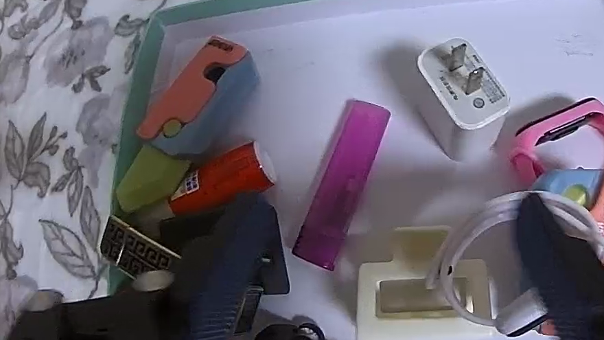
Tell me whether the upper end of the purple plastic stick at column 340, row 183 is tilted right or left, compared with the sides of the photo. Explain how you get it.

Ends: upper column 369, row 102; lower column 311, row 264
Result: right

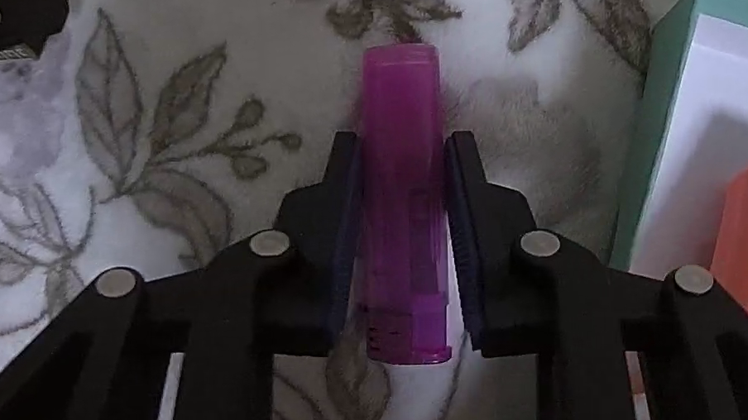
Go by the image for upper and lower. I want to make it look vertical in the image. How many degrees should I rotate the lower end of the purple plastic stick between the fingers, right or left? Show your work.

Ends: lower column 411, row 364; upper column 400, row 45
Result: turn it 2 degrees left

